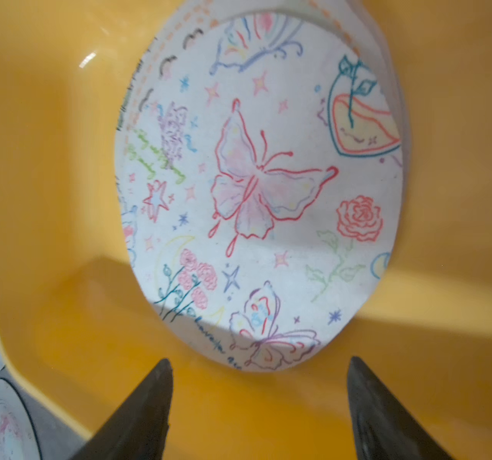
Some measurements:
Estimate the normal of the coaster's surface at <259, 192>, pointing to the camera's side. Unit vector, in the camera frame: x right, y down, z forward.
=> [-0.50, 0.09, -0.86]
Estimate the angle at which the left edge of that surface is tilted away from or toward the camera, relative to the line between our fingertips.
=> 26 degrees away
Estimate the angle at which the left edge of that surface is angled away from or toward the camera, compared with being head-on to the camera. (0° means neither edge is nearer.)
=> 27 degrees away
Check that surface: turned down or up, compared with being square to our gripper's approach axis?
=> up
